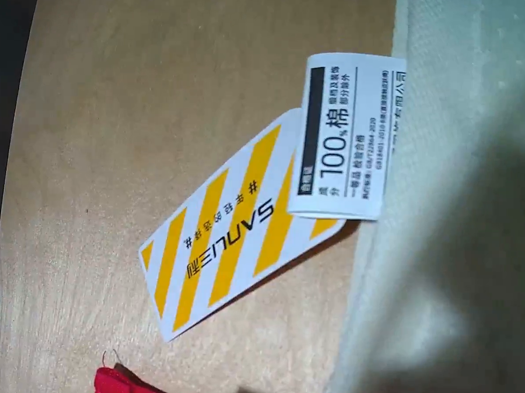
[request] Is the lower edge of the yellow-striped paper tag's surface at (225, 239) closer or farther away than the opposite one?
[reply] closer
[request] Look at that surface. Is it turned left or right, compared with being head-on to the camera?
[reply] left
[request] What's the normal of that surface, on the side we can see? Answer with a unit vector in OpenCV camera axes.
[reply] x=-0.62, y=-0.21, z=-0.75
